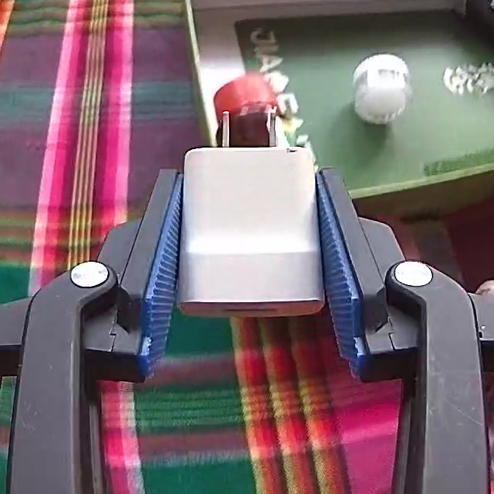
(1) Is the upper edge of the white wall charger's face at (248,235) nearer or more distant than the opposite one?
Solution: more distant
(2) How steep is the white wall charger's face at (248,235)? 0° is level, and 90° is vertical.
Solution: 12°
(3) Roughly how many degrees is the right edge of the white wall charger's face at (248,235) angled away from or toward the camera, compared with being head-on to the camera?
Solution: 4° toward the camera
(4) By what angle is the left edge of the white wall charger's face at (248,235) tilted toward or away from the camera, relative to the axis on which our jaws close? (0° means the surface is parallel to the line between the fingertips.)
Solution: 5° away from the camera
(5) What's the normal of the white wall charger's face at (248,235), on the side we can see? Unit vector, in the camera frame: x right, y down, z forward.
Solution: (-0.06, -0.23, -0.97)
